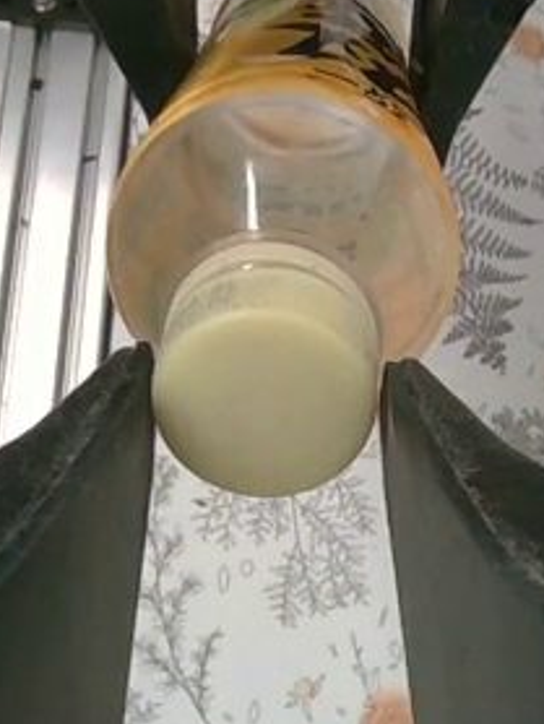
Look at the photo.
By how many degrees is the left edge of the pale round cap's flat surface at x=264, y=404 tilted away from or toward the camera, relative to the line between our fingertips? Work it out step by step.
Normal (right, down, forward): x=0.03, y=0.51, z=-0.86
Line between the fingertips: x=1.00, y=0.01, z=-0.01
Result: toward the camera by 2 degrees
